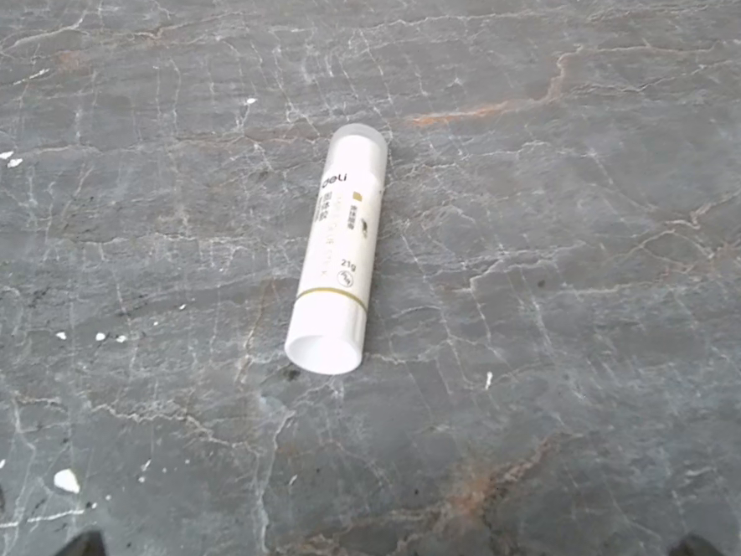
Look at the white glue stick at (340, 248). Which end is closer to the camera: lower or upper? Lower.
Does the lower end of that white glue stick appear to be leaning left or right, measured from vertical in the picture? Left.
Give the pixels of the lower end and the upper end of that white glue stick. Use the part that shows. (319, 373) and (361, 124)
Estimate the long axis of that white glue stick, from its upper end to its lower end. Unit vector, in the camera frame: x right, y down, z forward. [-0.10, 0.80, -0.59]
